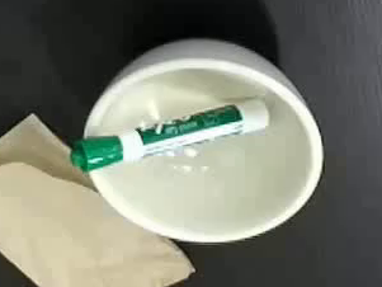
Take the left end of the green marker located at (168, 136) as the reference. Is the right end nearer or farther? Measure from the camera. Farther
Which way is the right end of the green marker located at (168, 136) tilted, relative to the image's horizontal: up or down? Up
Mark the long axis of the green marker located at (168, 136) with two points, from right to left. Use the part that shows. (267, 111) and (70, 160)
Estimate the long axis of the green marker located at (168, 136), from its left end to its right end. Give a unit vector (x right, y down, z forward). x=0.89, y=-0.23, z=0.40
